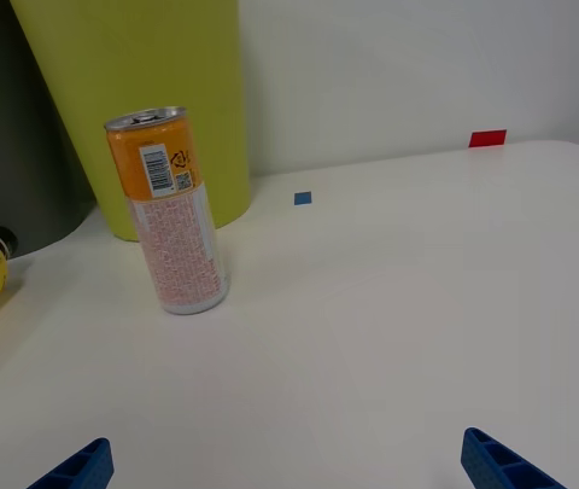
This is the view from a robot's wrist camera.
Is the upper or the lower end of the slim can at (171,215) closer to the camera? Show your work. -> Ends: lower (199,311); upper (141,111)
Axis, upper to lower (right, down, forward): x=0.14, y=0.89, z=0.43
Result: upper
